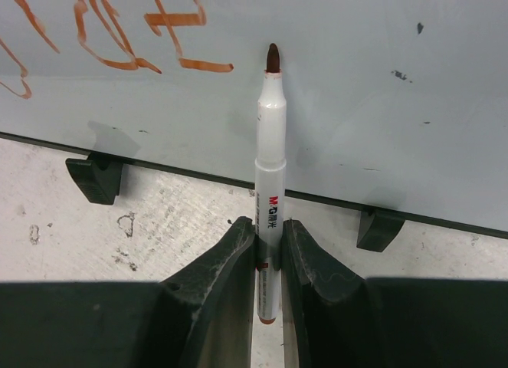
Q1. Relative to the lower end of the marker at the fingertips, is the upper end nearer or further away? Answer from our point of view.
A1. nearer

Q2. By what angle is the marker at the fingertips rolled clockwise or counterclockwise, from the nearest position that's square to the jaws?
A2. CW by 1°

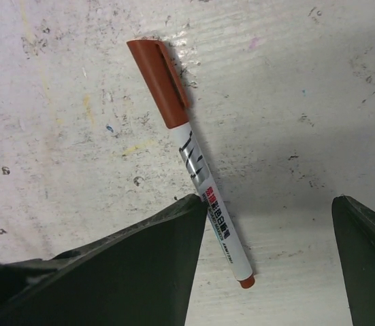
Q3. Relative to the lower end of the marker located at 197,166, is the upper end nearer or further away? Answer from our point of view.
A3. nearer

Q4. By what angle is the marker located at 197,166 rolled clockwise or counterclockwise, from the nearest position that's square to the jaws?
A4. CCW by 21°

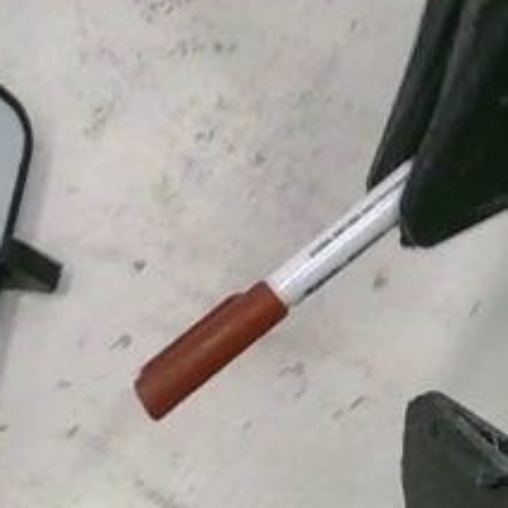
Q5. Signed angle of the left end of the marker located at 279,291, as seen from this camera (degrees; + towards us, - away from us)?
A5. 4

